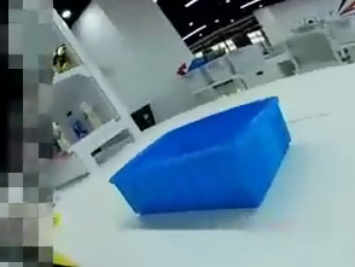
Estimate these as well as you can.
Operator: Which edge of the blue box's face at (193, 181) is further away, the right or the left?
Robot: Left.
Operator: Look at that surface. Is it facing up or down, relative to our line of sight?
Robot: Down.
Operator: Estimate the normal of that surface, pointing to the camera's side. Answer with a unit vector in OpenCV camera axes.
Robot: (-0.48, 0.50, -0.72)
